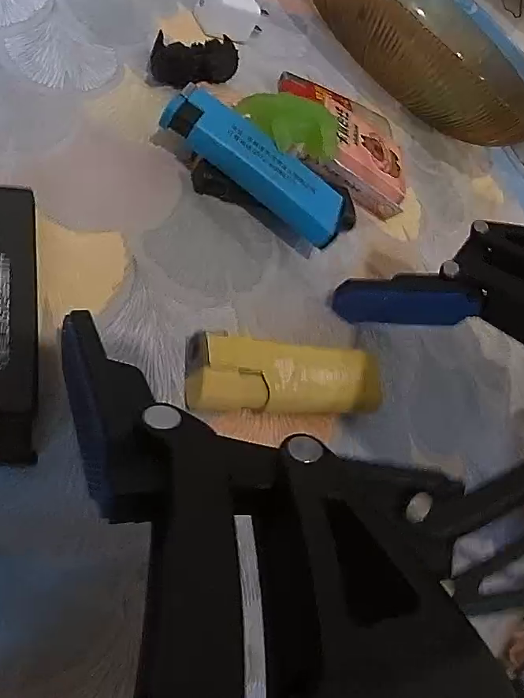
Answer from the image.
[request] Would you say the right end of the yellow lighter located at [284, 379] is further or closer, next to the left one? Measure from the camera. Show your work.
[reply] Ends: right [383, 384]; left [183, 369]
Axis, left to right (right, down, forward): [0.83, 0.12, 0.55]
Result: further
